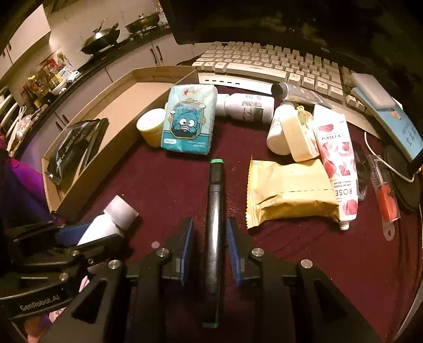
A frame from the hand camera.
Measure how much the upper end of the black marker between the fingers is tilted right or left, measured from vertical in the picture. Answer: Right by 3 degrees.
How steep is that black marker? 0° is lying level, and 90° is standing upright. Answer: 4 degrees.
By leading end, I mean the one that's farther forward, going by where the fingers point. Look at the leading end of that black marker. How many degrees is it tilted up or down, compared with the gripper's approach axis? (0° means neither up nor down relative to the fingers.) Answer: Up by 41 degrees.
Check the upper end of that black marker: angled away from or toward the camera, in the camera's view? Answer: Away.
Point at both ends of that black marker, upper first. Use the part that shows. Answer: [219, 158] and [209, 328]
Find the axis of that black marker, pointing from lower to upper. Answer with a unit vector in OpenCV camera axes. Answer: [0.06, -0.80, 0.59]
